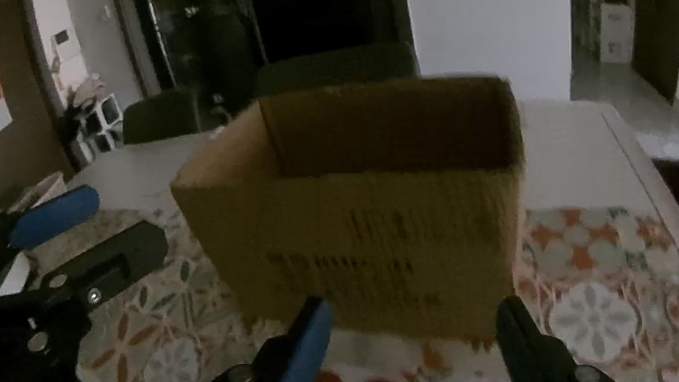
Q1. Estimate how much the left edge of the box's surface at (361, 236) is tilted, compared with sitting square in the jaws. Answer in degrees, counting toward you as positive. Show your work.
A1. Normal (right, down, forward): [-0.32, 0.60, -0.73]
Line between the fingertips: [0.98, 0.00, -0.20]
Result: -9

